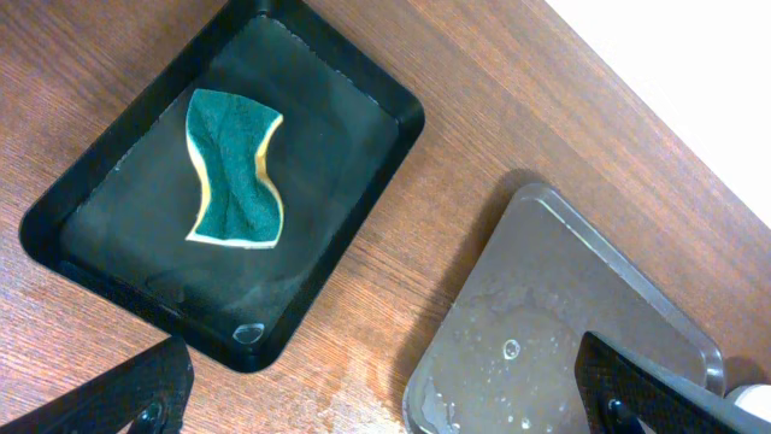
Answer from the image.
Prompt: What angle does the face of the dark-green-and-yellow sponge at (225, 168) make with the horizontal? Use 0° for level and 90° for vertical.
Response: 4°

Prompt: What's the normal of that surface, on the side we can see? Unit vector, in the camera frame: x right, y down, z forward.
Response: x=0.32, y=-0.06, z=-0.94

